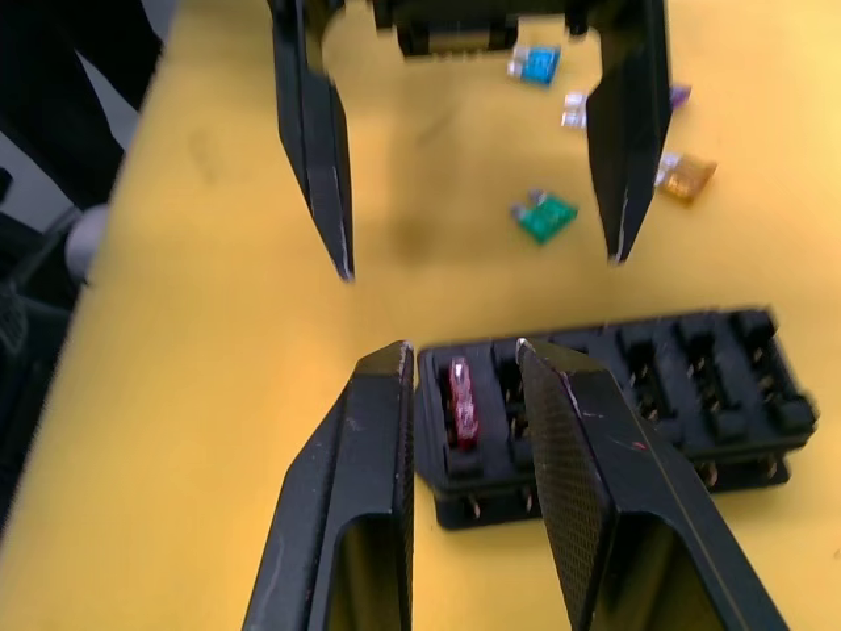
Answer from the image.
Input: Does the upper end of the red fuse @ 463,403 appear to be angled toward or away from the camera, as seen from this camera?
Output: Away from the camera
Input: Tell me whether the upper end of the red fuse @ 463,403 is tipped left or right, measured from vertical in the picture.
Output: Left
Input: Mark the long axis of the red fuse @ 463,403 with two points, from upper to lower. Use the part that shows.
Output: 456,357 and 469,449
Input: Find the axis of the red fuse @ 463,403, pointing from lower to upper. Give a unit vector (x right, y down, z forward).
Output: [-0.11, -0.90, 0.42]
